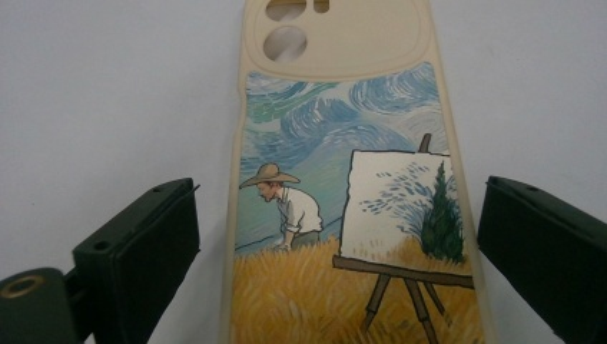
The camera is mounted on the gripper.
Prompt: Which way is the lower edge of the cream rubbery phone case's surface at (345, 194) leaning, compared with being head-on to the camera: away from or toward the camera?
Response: Toward the camera

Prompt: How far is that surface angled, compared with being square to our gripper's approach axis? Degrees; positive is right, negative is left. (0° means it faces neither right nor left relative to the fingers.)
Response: -5

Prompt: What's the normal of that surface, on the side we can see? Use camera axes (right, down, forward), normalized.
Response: [-0.07, -0.37, -0.93]

